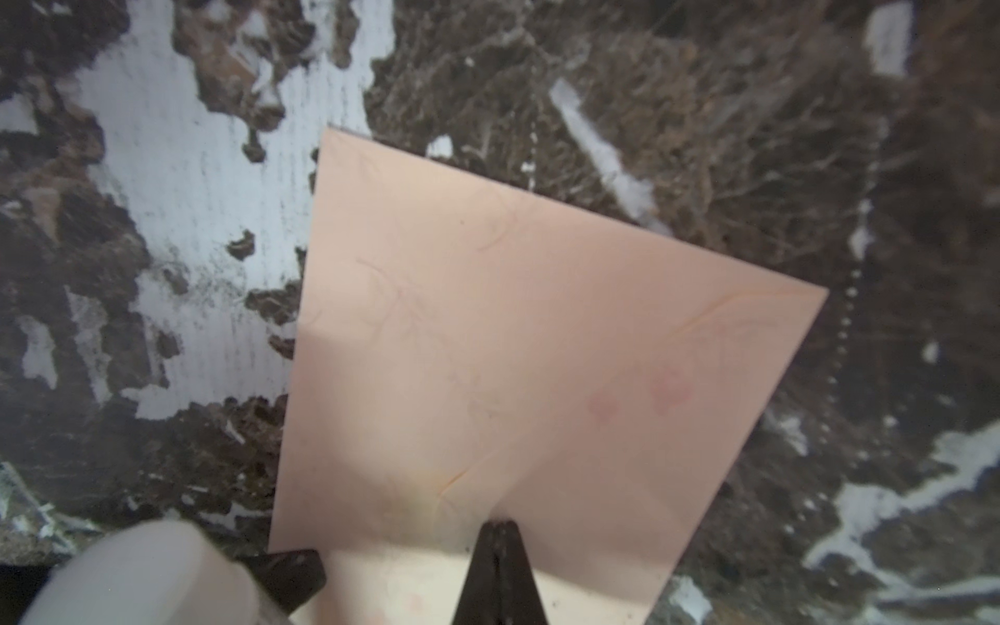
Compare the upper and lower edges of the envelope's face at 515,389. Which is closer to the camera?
Upper
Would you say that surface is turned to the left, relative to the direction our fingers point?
Yes
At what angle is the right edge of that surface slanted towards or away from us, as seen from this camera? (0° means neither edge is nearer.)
8 degrees towards
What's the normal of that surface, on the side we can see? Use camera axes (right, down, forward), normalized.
x=-0.17, y=0.23, z=-0.96
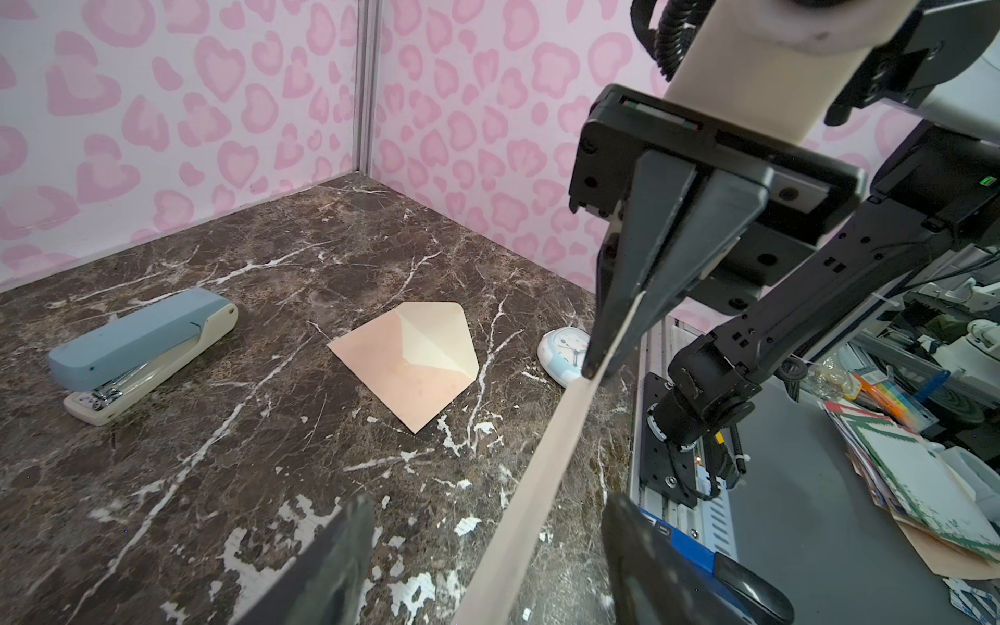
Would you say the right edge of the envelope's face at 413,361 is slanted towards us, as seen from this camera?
No
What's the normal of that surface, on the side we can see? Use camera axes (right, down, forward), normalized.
x=0.30, y=-0.74, z=-0.61
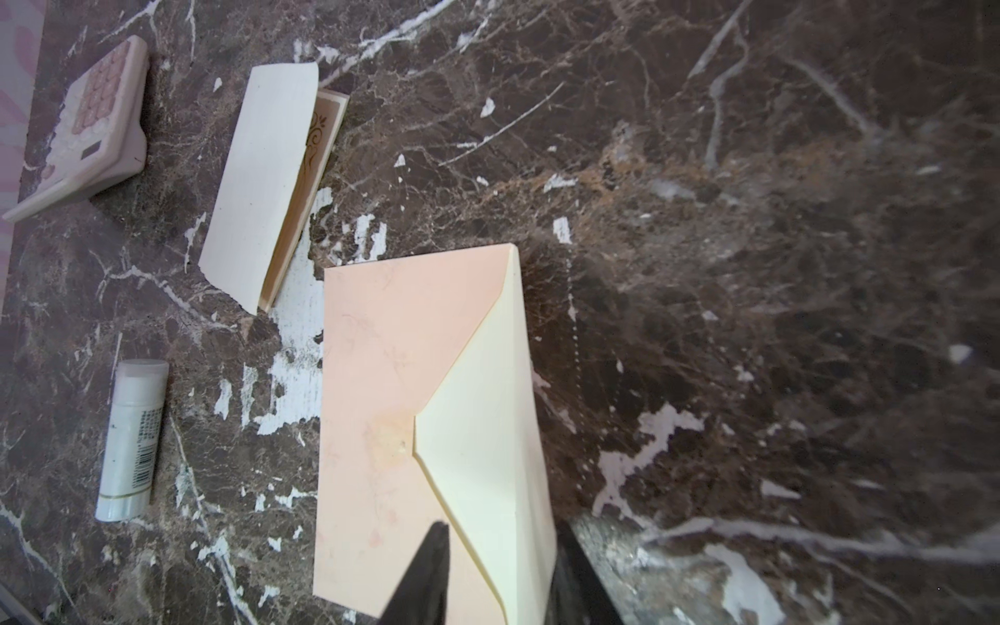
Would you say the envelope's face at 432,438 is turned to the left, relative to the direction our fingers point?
Yes
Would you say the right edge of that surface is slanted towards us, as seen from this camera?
Yes
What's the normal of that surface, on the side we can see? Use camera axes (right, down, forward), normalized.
x=-0.39, y=-0.08, z=-0.92
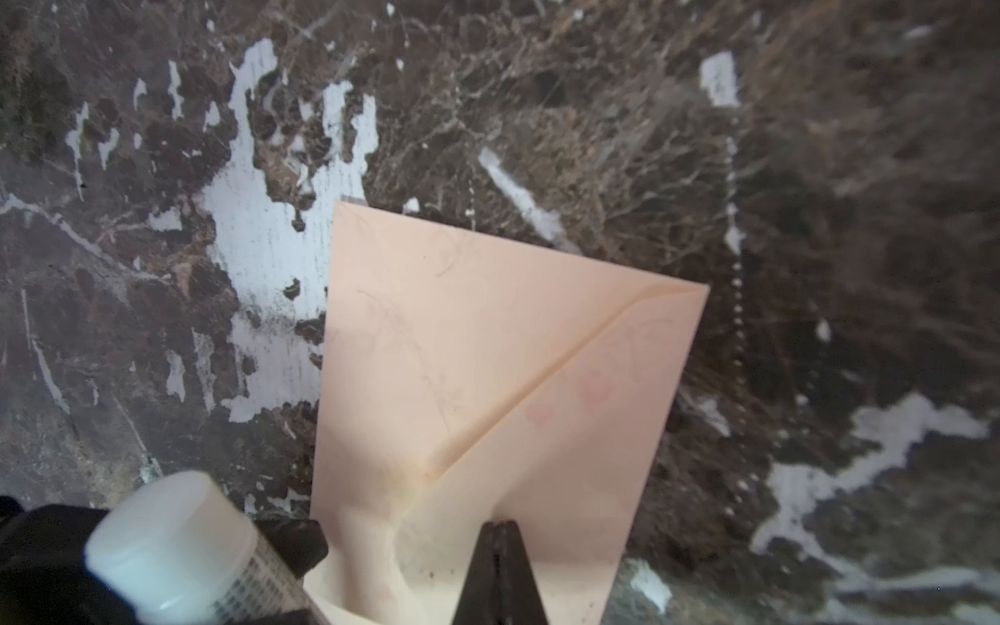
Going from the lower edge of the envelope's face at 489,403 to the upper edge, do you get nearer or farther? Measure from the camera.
Nearer
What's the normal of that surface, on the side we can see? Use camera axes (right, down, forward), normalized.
x=-0.35, y=0.12, z=-0.93
